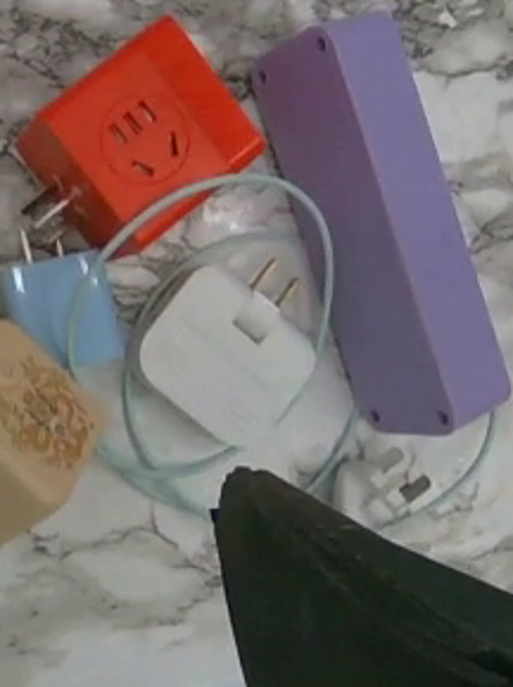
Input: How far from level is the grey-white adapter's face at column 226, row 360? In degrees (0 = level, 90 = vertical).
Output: 5°
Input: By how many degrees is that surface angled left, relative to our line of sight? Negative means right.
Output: -25
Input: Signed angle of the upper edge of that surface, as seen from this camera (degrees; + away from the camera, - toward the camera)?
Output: -1
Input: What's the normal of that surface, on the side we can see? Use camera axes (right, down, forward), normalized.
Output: [0.46, -0.01, -0.89]
